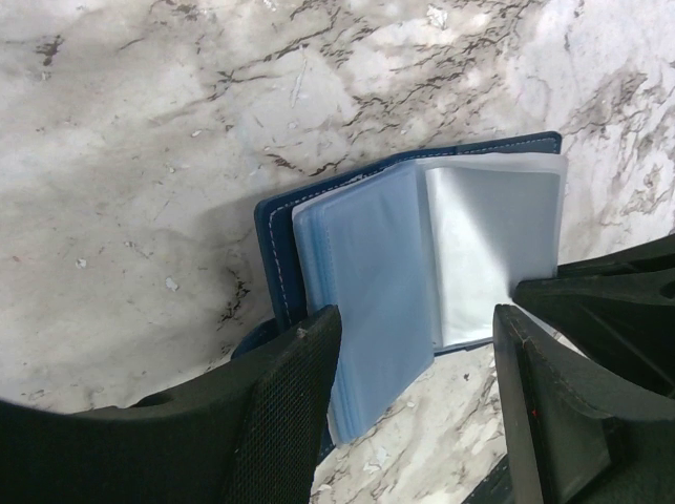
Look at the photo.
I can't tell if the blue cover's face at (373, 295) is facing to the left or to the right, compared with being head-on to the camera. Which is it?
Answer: right
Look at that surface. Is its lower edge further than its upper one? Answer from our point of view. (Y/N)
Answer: Y
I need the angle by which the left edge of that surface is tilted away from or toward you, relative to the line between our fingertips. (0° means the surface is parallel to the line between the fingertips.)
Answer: toward by 56 deg
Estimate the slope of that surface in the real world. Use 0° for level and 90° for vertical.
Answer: 13 deg
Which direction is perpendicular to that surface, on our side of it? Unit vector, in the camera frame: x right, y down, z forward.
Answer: [0.70, 0.15, -0.70]
